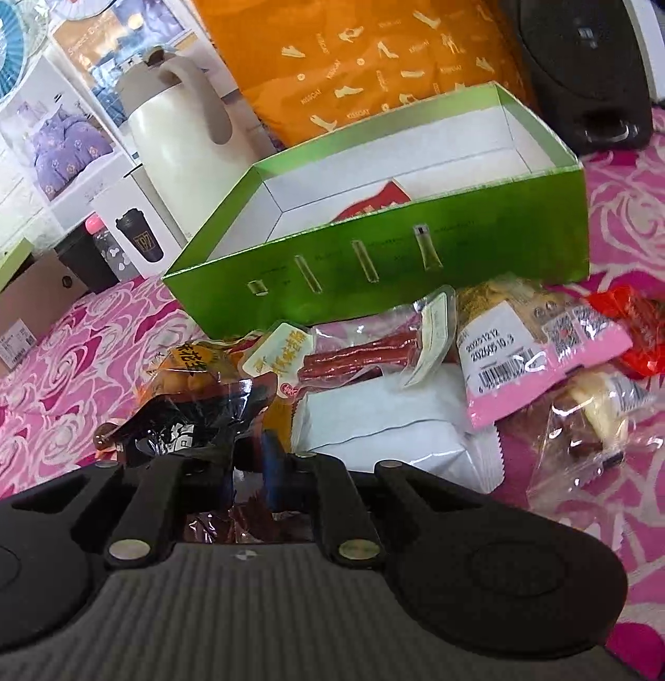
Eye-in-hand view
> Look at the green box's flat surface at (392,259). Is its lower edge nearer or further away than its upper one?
Further away
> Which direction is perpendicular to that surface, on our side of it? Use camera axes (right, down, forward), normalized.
[-0.20, 0.73, -0.66]
